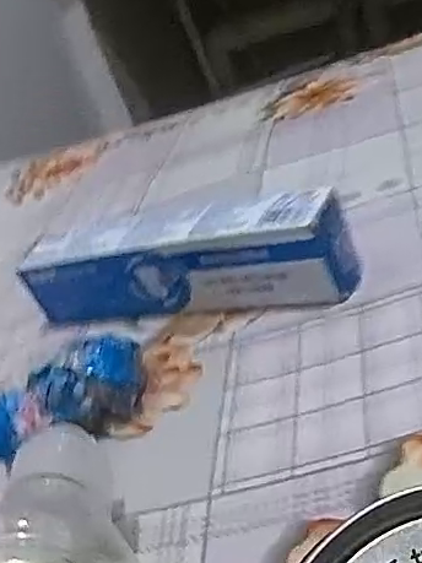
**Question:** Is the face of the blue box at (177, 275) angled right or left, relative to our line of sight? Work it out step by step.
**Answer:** Normal (right, down, forward): x=-0.43, y=0.59, z=-0.68
Result: left

